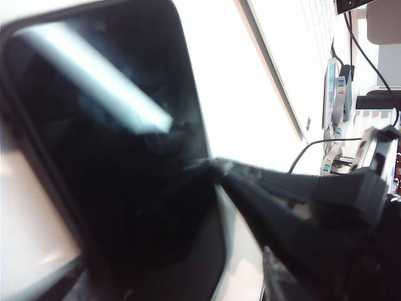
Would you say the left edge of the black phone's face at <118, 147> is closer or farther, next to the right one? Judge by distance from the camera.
closer
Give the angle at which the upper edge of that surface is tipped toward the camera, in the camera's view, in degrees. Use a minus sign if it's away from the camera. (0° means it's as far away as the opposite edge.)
8
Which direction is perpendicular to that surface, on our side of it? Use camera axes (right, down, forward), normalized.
(0.84, 0.11, -0.52)
